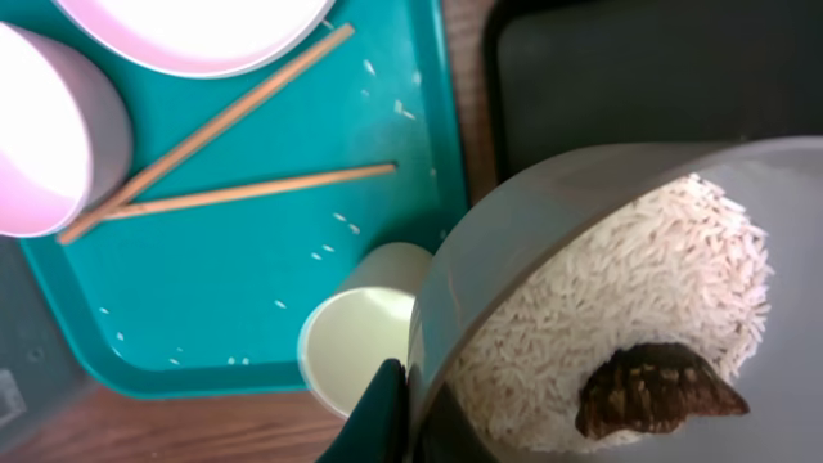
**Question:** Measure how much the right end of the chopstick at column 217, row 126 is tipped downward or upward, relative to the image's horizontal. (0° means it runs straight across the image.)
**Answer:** 36 deg upward

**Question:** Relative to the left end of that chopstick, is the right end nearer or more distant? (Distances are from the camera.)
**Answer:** nearer

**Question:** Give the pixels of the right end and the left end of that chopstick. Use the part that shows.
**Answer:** column 352, row 27 and column 60, row 242

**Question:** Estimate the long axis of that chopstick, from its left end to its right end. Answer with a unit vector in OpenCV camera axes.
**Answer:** [0.85, -0.47, -0.25]

